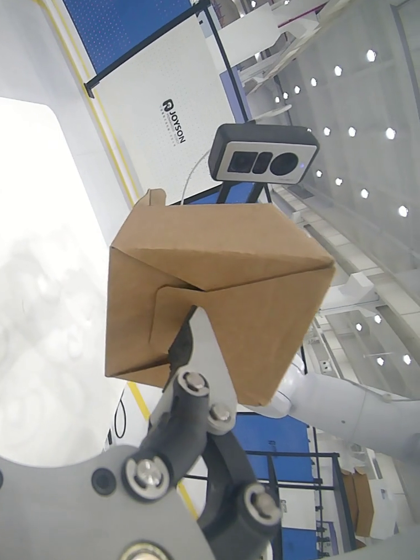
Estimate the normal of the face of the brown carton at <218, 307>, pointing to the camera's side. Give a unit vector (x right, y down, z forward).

[0.07, 0.45, -0.89]

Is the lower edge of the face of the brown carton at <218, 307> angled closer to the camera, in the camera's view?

Nope.

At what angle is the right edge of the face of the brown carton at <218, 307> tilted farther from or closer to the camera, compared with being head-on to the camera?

Farther by 5 degrees.

